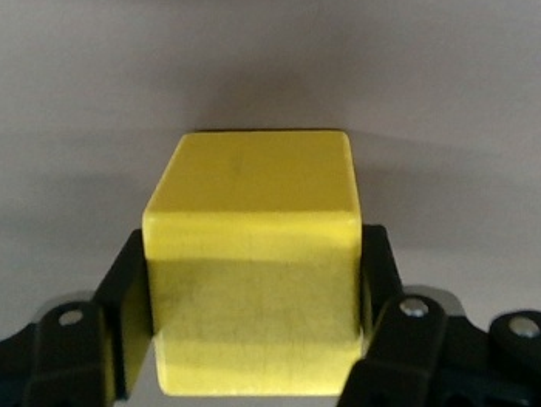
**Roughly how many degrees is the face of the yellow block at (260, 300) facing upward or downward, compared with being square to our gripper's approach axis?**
downward by 5°

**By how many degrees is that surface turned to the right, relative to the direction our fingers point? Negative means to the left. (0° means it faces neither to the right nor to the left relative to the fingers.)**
-1

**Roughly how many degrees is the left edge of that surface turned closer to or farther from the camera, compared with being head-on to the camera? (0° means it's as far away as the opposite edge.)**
farther from the camera by 5°

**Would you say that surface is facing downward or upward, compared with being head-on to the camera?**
downward

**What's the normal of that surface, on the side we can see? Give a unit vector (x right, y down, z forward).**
x=-0.06, y=0.45, z=-0.89

